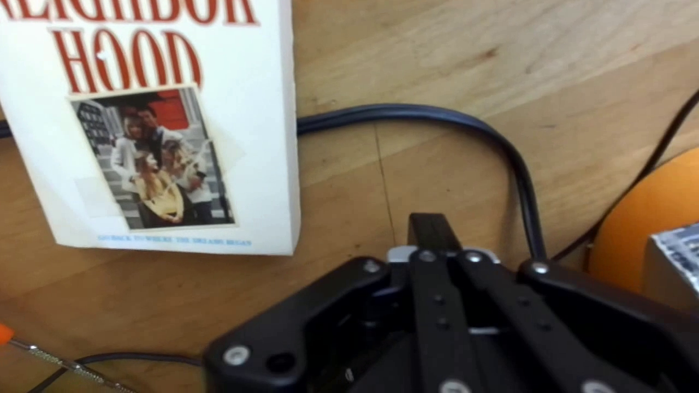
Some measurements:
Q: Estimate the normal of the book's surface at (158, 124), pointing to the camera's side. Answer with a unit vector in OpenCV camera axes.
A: (-0.03, 0.49, -0.87)
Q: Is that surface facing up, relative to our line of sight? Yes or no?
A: No.
